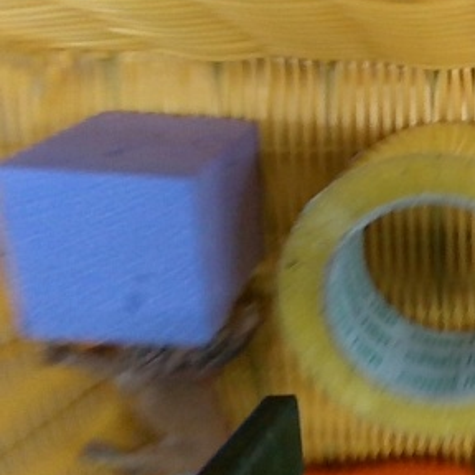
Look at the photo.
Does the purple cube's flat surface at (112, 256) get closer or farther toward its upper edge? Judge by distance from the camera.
Closer.
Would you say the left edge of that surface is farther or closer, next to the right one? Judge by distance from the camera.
Farther.
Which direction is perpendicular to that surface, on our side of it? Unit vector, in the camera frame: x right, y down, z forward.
x=-0.31, y=0.39, z=-0.87
